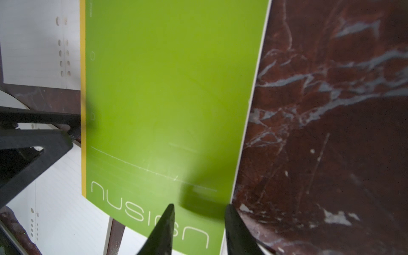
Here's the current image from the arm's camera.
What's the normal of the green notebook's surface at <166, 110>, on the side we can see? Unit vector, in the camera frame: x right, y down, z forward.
(-0.29, 0.12, -0.95)

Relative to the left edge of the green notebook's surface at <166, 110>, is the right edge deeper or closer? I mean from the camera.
Closer.

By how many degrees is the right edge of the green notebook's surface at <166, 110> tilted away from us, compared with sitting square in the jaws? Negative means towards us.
-18

